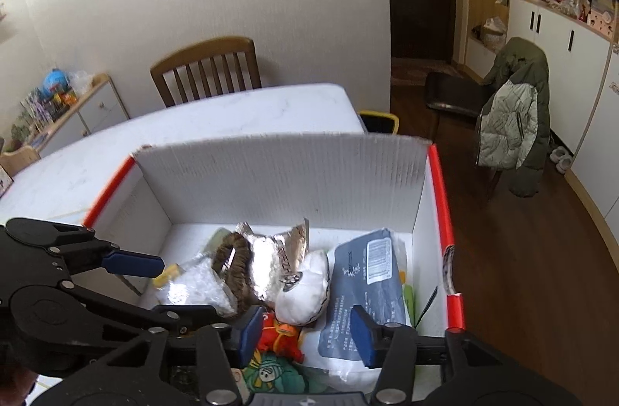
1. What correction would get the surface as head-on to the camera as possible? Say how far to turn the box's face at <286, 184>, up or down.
turn it 41 degrees up
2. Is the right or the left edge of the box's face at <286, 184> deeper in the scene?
the left edge
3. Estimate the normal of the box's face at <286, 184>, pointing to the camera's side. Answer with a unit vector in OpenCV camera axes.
[-0.16, 0.69, -0.71]
